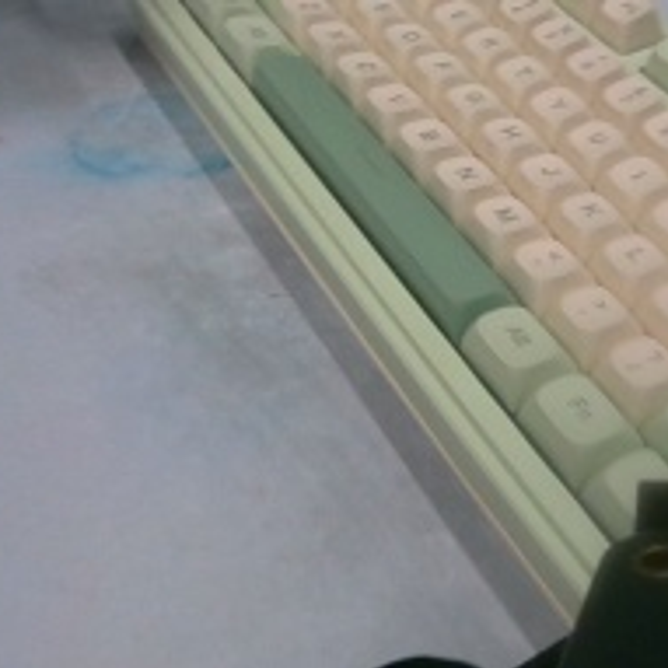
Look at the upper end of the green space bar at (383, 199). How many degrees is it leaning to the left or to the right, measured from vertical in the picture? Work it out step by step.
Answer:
Ends: upper (264, 55); lower (484, 321)
Result: left by 40 degrees
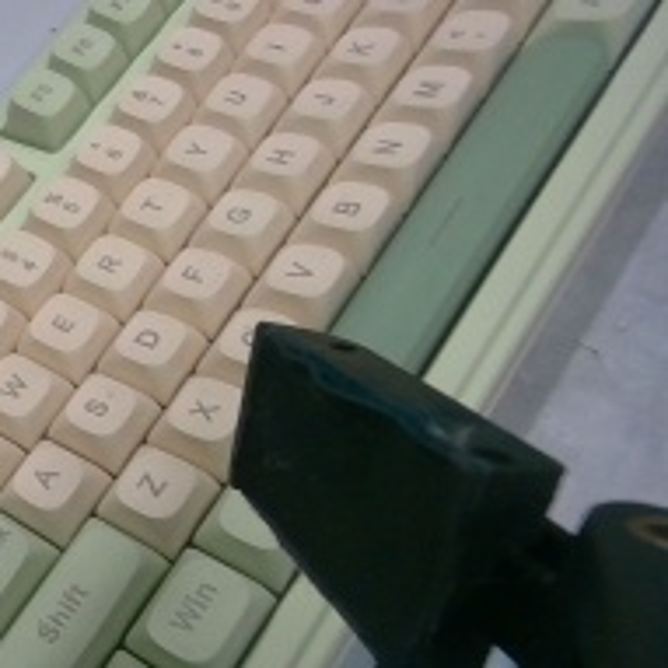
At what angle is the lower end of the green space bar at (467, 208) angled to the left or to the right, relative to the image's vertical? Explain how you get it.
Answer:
Ends: lower (371, 351); upper (587, 31)
Result: left by 34 degrees
